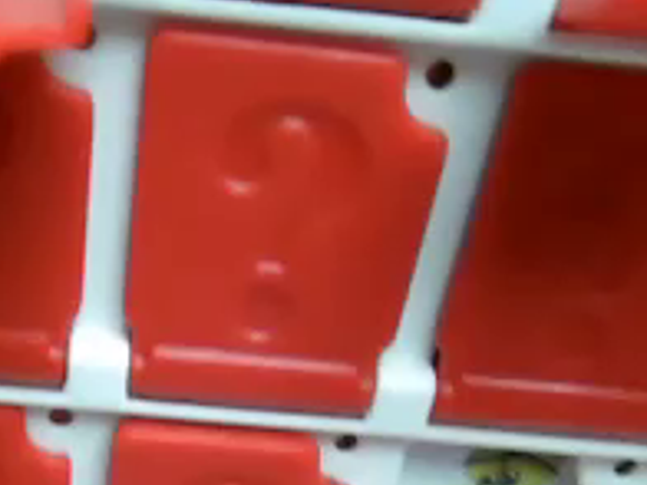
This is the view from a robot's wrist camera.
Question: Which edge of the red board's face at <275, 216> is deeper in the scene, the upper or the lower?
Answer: lower

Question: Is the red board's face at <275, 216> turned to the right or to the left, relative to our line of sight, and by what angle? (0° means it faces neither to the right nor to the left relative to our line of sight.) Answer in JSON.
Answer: {"direction": "right", "degrees": 4}

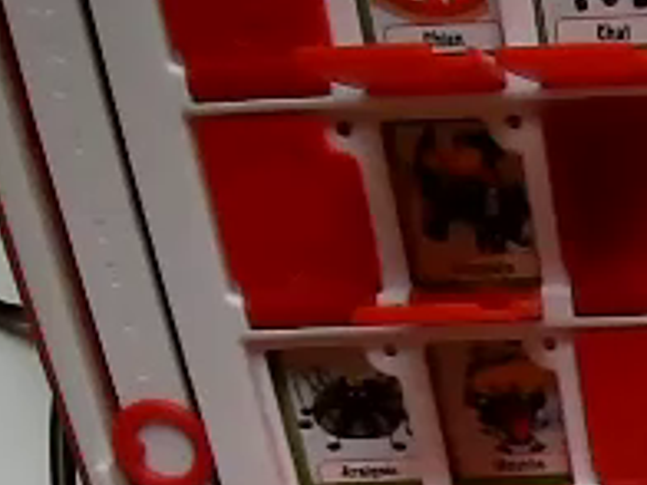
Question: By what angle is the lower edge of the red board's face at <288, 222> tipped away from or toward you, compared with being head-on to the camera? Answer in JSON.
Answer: {"direction": "away", "degrees": 4}

